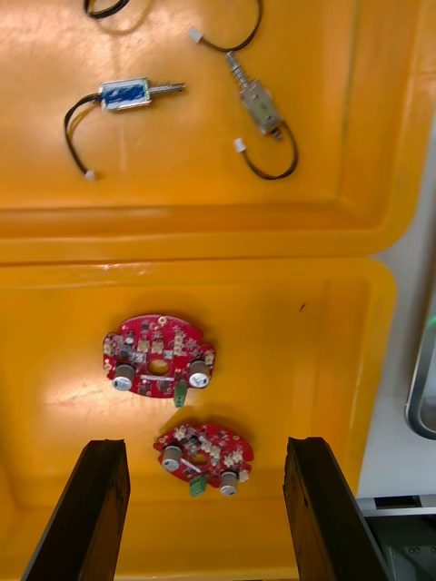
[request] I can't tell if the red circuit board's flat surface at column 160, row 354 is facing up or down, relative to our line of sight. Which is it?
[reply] Down
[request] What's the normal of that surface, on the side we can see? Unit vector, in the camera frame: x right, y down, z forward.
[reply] x=0.02, y=0.52, z=-0.85
